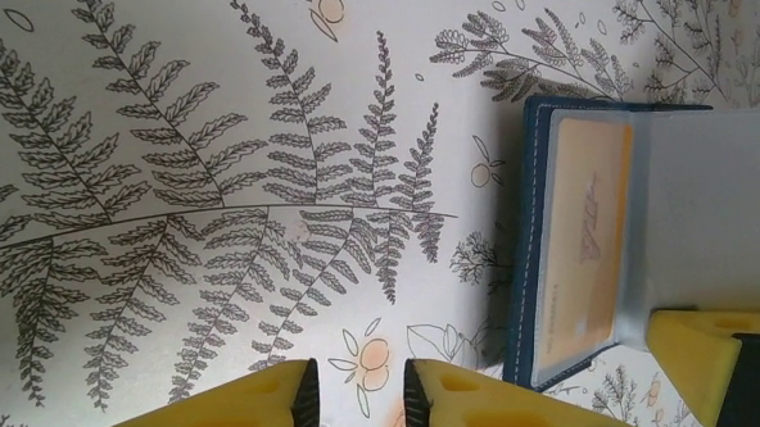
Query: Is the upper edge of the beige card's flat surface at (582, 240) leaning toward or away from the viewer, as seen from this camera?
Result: Toward the viewer
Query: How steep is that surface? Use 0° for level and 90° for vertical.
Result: 6°
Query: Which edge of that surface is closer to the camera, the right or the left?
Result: The left edge
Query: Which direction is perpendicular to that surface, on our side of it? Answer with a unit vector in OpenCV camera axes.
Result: x=0.66, y=0.15, z=-0.74
